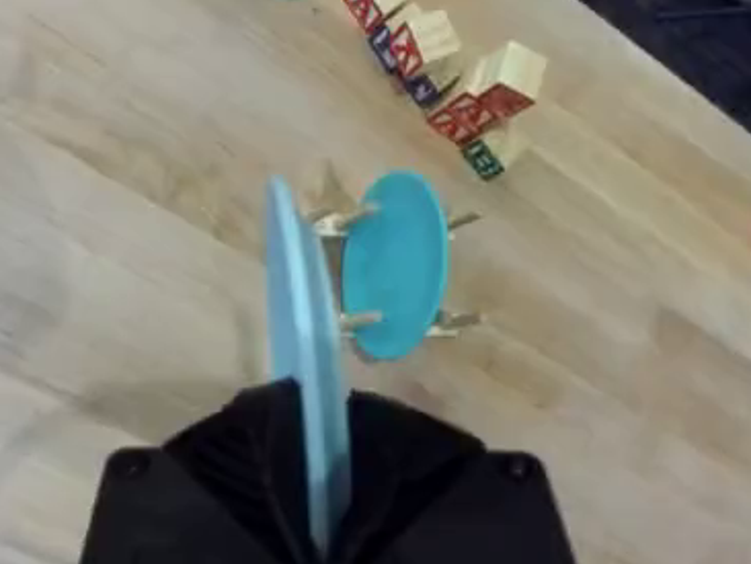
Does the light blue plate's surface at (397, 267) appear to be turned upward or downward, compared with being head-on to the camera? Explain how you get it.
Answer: Normal (right, down, forward): [-0.85, -0.10, -0.52]
Result: upward
